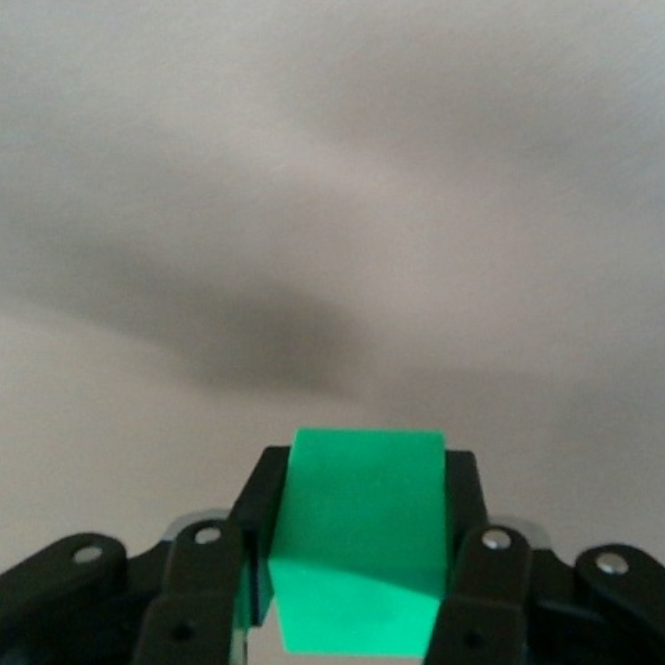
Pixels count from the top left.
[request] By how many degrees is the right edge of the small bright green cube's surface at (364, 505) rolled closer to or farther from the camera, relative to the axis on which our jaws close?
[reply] 4° farther
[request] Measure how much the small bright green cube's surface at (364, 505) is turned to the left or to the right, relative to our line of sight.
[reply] 0°
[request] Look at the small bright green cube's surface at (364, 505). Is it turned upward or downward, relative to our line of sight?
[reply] up
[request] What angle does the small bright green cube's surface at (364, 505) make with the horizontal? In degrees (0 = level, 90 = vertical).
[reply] 78°
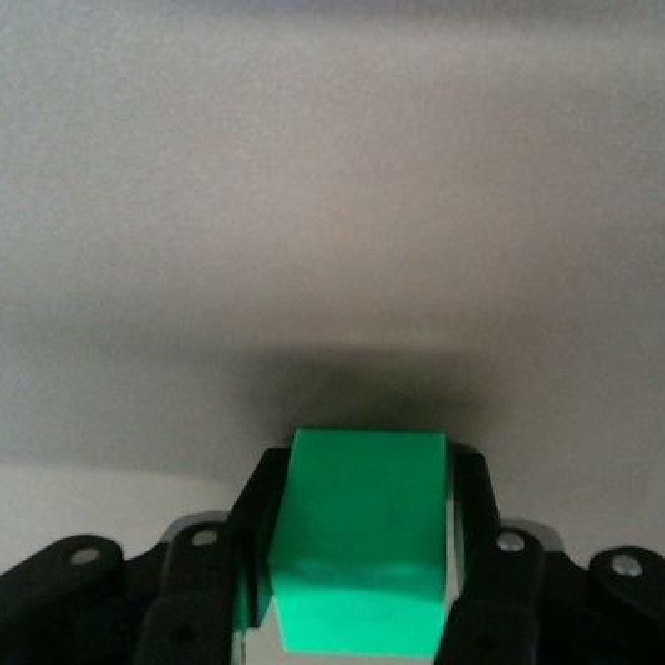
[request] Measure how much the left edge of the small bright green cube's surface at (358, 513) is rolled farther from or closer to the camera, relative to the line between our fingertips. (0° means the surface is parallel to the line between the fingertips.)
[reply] 2° closer
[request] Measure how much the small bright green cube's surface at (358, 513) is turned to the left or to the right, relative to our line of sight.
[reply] 3° left
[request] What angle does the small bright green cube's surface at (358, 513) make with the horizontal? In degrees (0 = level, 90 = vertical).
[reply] 81°
